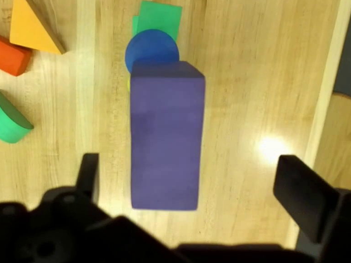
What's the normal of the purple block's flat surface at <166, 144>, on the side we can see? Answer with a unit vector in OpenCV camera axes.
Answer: (0.10, 0.27, -0.96)
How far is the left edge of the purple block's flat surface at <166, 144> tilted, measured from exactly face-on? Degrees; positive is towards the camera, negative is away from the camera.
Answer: 5
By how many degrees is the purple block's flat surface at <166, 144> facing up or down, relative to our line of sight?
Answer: 18 degrees down
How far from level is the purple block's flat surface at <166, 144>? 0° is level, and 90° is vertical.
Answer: 4 degrees
